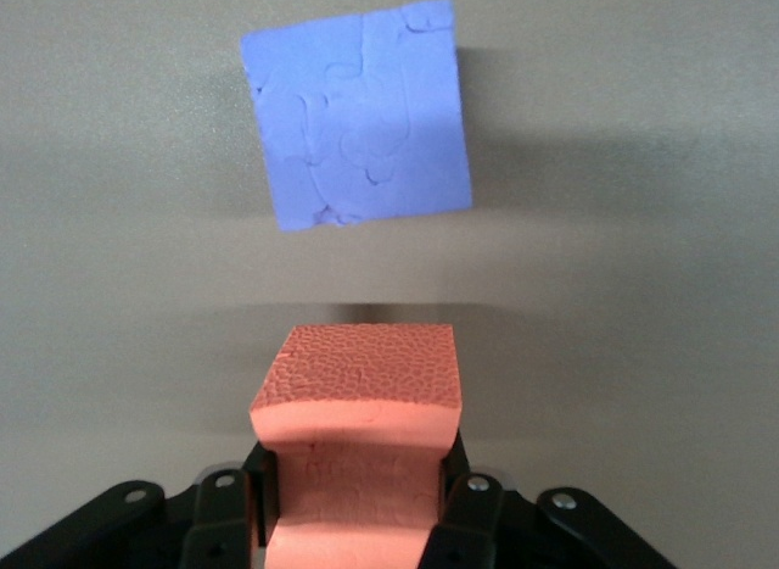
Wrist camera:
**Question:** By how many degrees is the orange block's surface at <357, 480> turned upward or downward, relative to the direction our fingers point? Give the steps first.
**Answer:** Normal (right, down, forward): [-0.06, 0.24, -0.97]
Fingers: [0.01, -0.09, 1.00]
Result: downward by 9 deg

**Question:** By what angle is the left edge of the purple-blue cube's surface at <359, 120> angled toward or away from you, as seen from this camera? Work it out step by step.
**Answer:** Normal (right, down, forward): [-0.04, 0.27, -0.96]
Result: away from me by 6 deg

